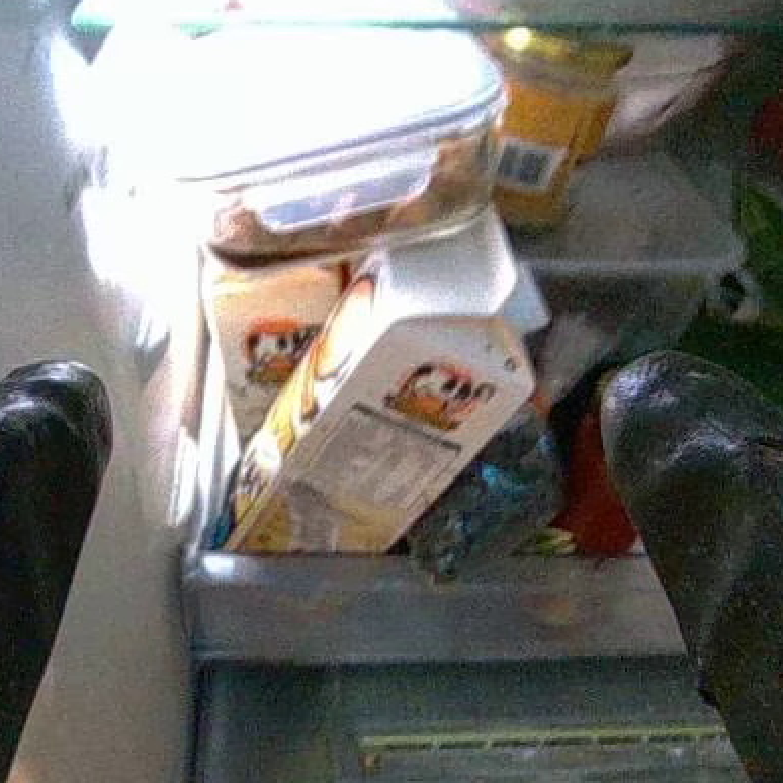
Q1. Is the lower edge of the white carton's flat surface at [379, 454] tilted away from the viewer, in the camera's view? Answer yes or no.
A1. Yes

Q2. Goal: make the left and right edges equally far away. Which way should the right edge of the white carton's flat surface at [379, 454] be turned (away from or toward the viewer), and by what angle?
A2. Turn it 3° away from the viewer

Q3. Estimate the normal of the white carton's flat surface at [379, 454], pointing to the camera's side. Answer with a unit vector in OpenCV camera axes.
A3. (-0.03, 0.66, -0.75)

